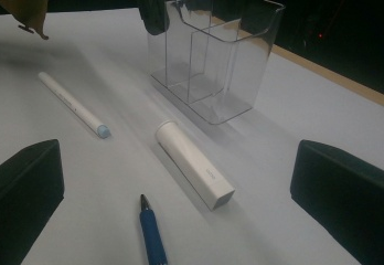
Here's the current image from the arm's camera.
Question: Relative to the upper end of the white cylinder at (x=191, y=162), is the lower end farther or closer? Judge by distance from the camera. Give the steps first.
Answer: Ends: lower (x=224, y=203); upper (x=161, y=124)
Axis, upper to lower (right, down, forward): x=0.58, y=0.65, z=-0.49
Result: closer

